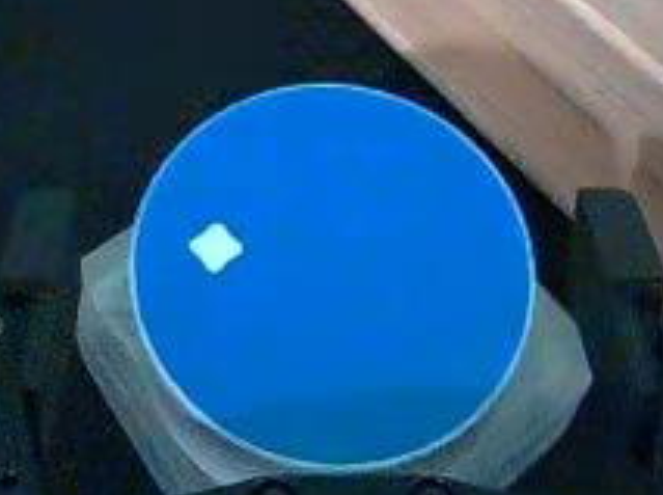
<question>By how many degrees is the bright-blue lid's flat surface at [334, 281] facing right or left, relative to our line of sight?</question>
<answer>Right by 1°.</answer>
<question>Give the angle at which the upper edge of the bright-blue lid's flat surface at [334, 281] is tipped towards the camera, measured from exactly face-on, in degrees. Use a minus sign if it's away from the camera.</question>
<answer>-21</answer>
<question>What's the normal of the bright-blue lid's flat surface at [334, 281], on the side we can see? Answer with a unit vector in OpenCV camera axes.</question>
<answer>x=0.01, y=-0.39, z=-0.92</answer>
